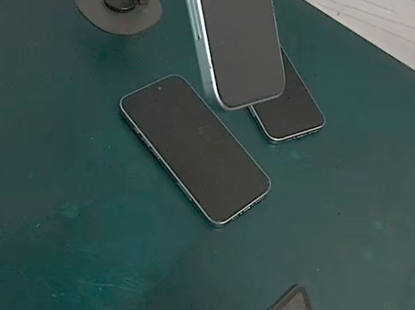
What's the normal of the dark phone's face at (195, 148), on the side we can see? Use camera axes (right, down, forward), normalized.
(0.19, -0.56, -0.80)
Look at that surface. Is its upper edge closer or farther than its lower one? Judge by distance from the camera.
farther
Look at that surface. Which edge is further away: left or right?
the right edge
